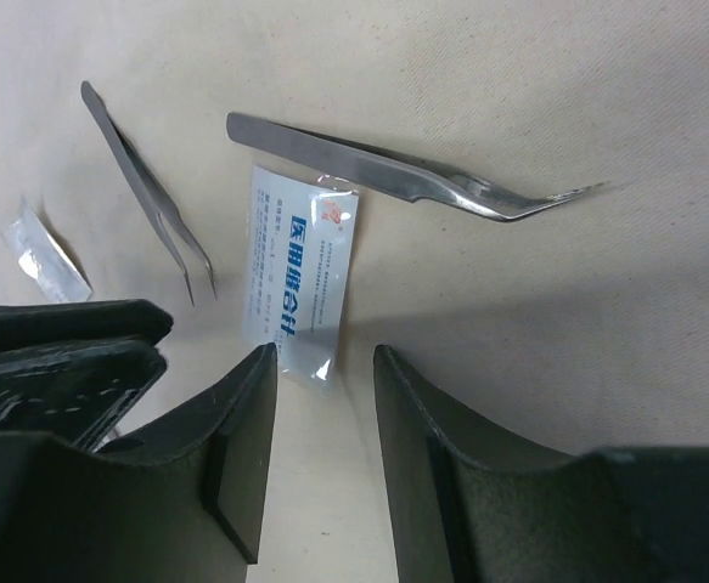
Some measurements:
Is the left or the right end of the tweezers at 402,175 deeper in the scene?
left

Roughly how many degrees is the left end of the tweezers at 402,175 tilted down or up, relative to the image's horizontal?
up by 16 deg

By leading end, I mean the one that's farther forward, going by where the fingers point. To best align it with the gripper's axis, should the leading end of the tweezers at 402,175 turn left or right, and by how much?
turn it right by 51 deg

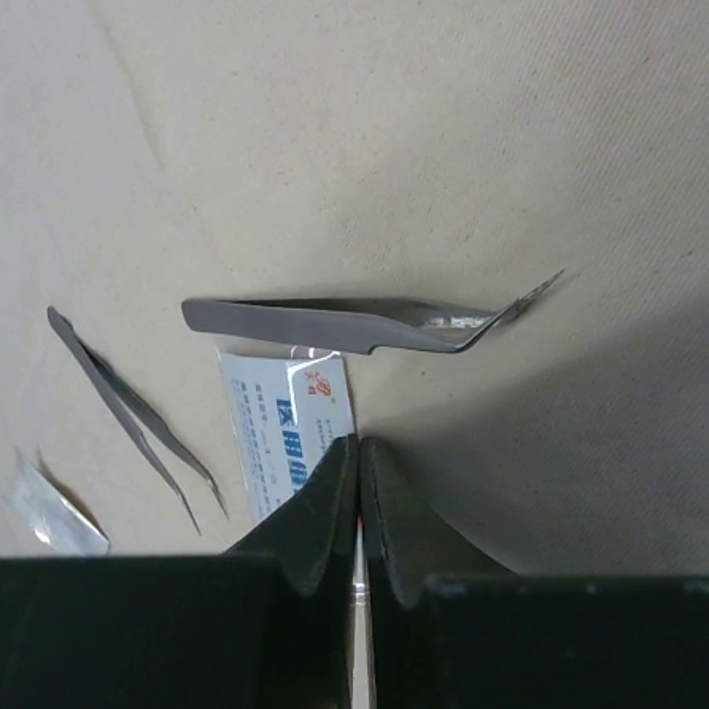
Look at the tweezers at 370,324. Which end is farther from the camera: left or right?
left

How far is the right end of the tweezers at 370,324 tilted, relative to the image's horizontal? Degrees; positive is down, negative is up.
0

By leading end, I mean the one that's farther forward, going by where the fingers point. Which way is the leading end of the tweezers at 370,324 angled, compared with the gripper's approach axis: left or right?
left

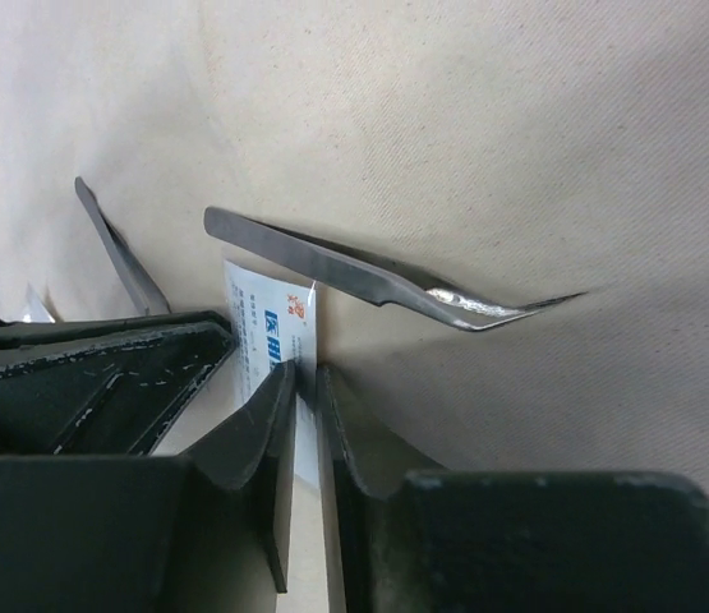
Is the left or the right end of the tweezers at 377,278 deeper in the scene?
left

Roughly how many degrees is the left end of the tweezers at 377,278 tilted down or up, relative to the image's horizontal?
up by 19 deg

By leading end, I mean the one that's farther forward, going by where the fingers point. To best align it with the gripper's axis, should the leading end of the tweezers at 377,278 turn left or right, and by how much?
turn it right by 49 deg

